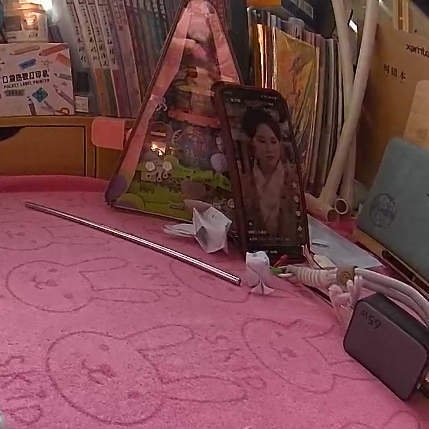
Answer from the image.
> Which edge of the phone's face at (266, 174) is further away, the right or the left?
the right edge
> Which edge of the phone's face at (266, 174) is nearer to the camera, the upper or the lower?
the lower edge
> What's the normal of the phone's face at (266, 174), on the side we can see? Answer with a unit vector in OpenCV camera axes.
(0.40, -0.08, -0.91)
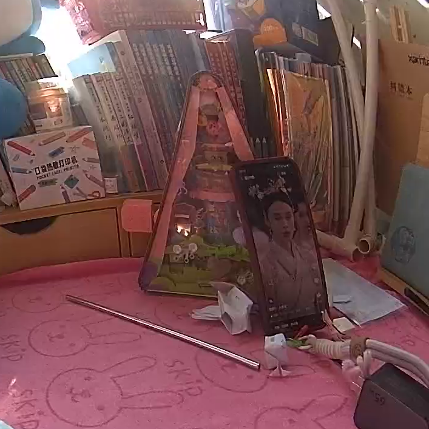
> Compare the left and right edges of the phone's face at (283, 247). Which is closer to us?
the left edge
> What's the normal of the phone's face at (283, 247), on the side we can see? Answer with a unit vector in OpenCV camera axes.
(0.28, -0.17, -0.95)
